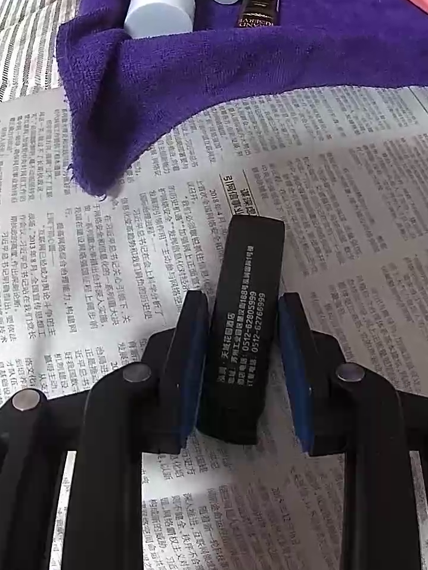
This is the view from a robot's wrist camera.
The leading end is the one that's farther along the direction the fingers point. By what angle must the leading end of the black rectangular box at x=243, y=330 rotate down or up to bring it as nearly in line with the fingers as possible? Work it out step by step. Ends: upper x=259, y=215; lower x=227, y=443
Axis, lower to upper (right, down, forward): (0.16, -0.95, 0.25)
Fingers: (0.06, -0.45, 0.89)
Result: turn it 48° down
